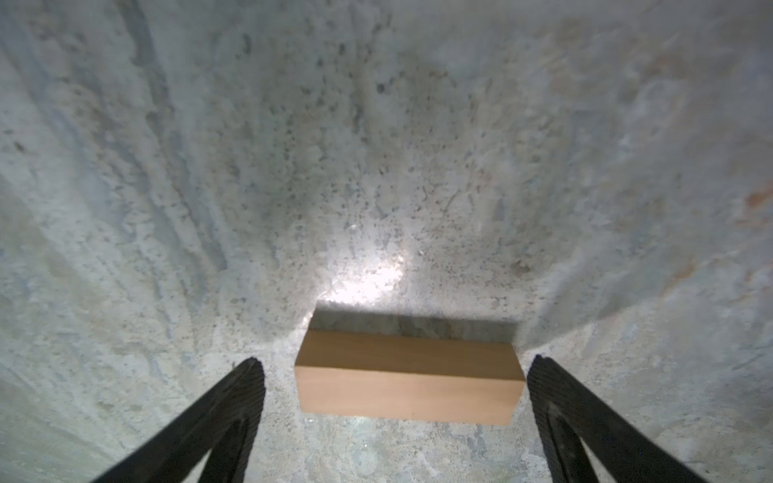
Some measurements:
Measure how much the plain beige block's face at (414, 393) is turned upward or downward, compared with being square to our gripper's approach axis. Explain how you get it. Normal (right, down, forward): [-0.04, 0.42, -0.91]
Fingers: [0.03, -0.45, 0.89]
Result: upward by 2 deg
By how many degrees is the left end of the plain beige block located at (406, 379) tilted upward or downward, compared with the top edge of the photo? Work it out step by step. Ends: left (294, 370); right (525, 388)
Result: upward by 4 deg
